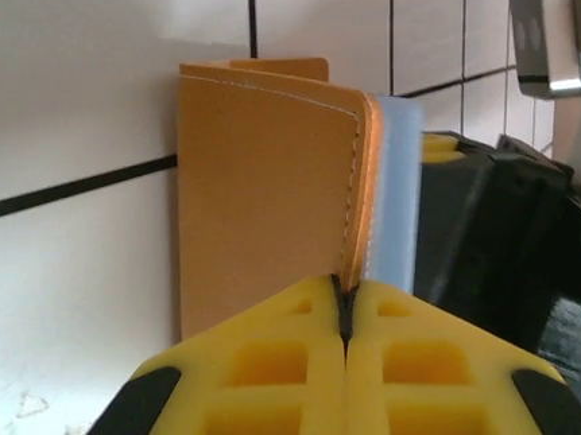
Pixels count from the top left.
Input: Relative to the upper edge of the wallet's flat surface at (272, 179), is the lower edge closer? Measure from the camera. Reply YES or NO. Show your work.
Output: Normal (right, down, forward): x=-0.80, y=0.19, z=-0.56
Result: NO
